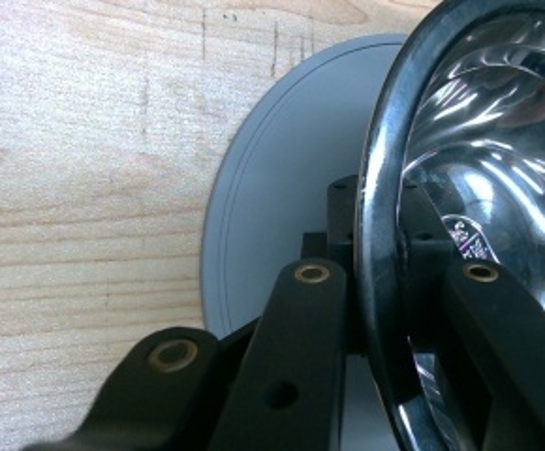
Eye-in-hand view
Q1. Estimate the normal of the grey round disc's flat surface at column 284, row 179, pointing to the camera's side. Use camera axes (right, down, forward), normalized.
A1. [0.29, -0.09, -0.95]

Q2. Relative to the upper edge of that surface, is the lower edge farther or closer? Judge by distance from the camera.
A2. Closer.

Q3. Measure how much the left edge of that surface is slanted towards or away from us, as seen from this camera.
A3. Towards us by 19°.

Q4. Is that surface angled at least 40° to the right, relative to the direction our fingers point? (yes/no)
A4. No.

